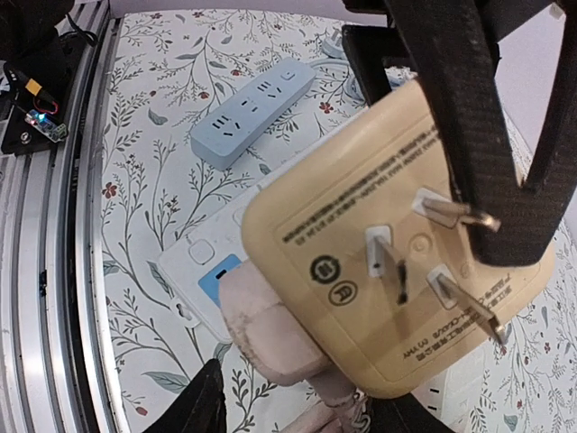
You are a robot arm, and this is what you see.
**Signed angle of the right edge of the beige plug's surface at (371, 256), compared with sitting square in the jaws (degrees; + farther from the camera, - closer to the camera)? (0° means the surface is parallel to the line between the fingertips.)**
-7

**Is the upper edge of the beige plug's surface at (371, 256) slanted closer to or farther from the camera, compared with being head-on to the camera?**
Closer to the camera

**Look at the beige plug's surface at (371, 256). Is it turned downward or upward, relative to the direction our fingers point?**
Upward

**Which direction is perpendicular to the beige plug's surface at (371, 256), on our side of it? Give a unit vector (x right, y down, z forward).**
x=-0.12, y=0.16, z=-0.98

